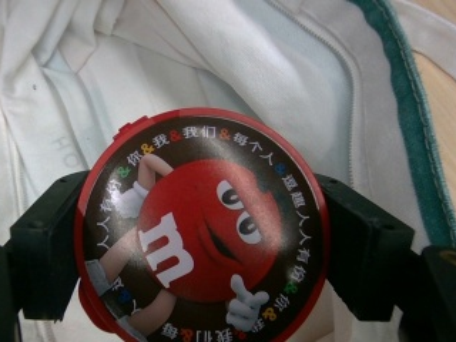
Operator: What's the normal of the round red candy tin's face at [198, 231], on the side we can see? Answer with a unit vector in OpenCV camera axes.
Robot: x=0.18, y=-0.07, z=-0.98
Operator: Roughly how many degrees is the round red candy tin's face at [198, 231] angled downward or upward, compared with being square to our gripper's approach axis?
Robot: 22 degrees up
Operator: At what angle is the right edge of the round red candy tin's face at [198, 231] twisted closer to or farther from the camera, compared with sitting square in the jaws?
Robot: 1 degree closer
